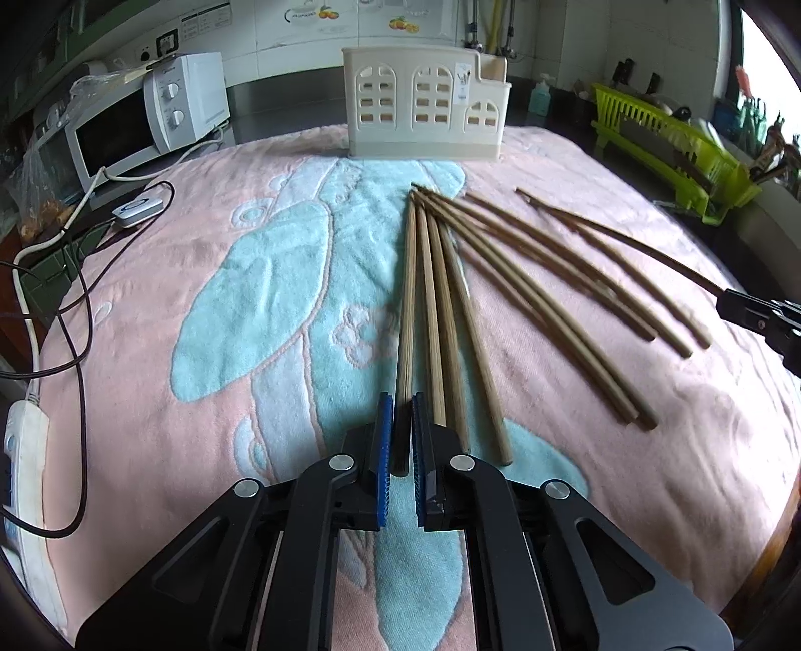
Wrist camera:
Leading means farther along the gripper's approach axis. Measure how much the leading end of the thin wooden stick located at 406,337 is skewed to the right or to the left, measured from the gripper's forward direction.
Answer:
To the right by 3°.
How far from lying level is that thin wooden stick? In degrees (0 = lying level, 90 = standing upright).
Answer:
0°.
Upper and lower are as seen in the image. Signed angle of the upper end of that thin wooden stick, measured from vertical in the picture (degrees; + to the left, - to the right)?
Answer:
-3
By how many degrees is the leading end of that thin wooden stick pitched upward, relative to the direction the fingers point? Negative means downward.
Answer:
35
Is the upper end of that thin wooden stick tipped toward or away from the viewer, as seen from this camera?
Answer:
Away from the viewer.
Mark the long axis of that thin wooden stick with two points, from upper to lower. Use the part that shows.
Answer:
412,197 and 399,476
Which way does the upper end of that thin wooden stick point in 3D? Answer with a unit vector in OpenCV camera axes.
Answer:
(0.05, -0.77, 0.63)
